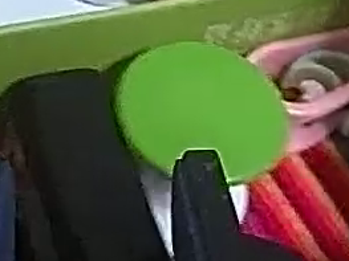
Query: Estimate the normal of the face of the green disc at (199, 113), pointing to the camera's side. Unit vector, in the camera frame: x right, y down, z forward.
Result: x=0.25, y=-0.57, z=-0.79
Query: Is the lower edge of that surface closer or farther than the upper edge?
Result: closer
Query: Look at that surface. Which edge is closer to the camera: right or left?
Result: left
